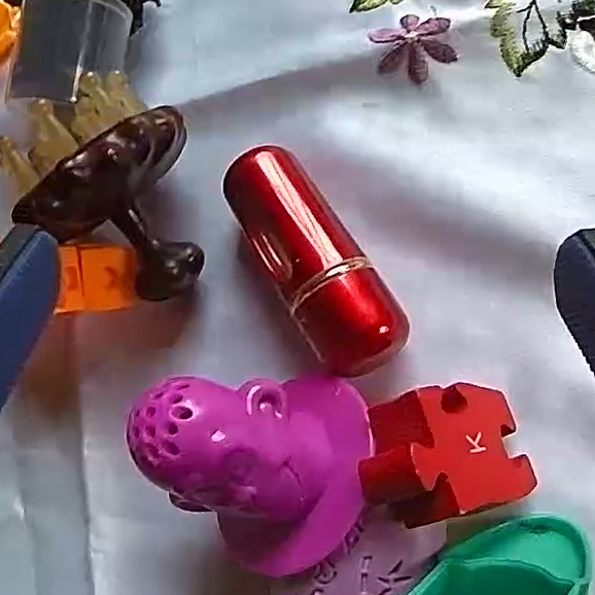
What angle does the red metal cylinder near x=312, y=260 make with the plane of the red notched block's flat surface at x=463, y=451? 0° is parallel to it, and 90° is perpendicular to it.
11°

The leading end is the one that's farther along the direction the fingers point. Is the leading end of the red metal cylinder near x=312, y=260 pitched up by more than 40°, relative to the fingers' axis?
nope

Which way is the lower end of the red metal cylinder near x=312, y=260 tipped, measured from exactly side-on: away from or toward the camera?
toward

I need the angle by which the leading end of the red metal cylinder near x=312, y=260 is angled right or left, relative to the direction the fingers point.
left by 32°

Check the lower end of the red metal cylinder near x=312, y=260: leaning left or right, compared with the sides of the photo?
right

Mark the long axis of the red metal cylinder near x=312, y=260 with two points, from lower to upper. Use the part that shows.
x=380, y=367 and x=247, y=150

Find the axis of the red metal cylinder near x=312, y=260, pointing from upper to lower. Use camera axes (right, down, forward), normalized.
(0.47, 0.82, -0.33)

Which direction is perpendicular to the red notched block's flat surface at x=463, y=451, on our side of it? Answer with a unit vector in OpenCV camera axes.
(0.65, -0.39, -0.65)

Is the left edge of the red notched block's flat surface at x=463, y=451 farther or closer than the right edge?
closer

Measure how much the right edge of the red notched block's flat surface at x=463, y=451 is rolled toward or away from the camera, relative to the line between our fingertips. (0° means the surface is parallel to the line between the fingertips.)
away by 41°

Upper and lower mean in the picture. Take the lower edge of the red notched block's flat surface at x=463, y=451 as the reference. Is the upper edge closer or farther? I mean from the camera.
farther

